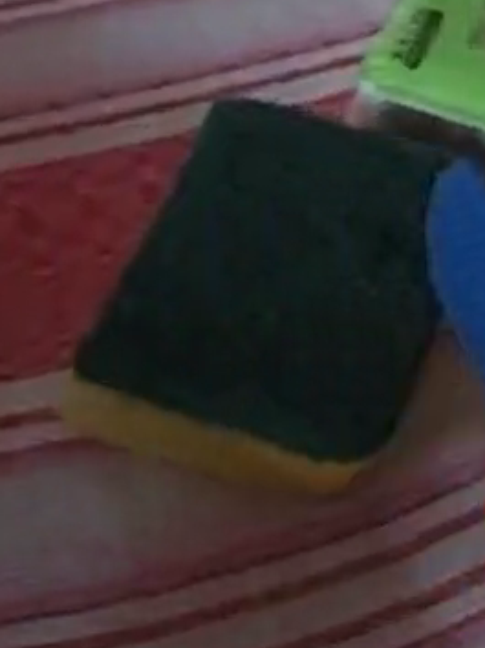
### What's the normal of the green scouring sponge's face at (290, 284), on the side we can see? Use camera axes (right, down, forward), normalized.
(0.05, -0.50, -0.87)

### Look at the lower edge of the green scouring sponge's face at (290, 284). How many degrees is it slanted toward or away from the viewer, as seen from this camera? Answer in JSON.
{"direction": "toward", "degrees": 32}

